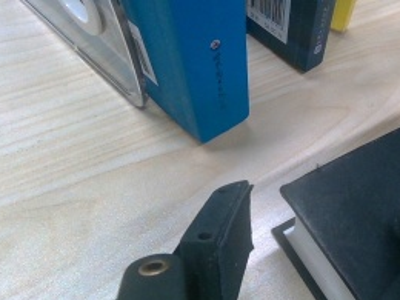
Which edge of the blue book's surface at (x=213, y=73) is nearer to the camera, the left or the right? left
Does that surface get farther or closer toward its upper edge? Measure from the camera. closer
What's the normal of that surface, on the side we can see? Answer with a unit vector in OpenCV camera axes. (0.49, 0.68, -0.54)
